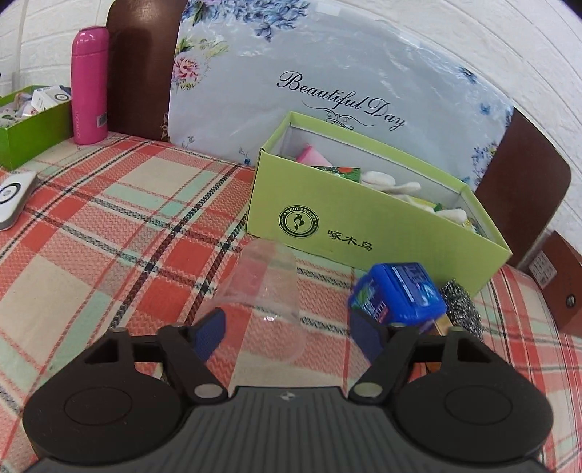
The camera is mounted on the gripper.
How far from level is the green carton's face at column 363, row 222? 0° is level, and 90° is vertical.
89°
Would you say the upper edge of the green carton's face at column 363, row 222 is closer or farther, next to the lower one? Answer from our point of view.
closer
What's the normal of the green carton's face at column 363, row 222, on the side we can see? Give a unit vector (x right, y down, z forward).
x=-0.17, y=0.63, z=-0.76
